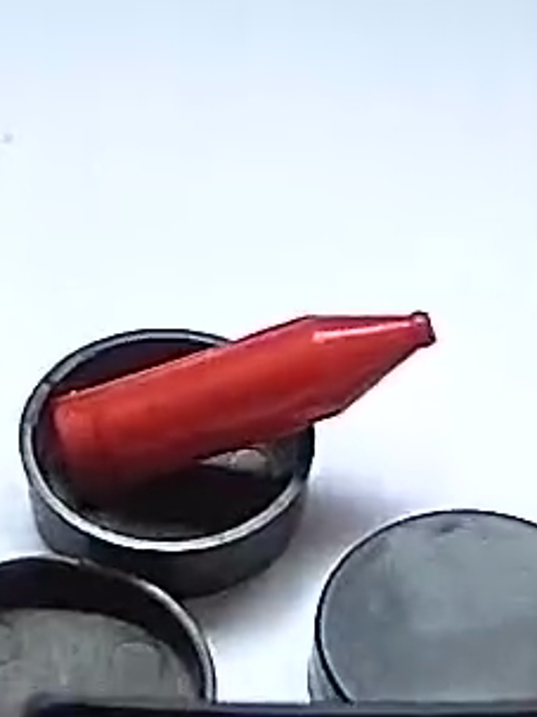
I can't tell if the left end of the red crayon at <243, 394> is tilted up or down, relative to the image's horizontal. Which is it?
down
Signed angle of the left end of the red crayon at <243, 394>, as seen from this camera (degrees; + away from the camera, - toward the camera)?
7
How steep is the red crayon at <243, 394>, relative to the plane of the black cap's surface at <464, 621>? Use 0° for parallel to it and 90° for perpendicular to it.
18 degrees
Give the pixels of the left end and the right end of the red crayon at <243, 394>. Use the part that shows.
<55, 459> and <430, 325>
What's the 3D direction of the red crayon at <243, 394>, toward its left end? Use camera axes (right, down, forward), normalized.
[-0.93, 0.35, 0.09]
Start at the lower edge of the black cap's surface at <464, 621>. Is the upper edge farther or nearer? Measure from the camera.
farther
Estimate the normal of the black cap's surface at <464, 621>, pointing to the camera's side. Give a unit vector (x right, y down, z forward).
[0.02, -0.65, -0.76]
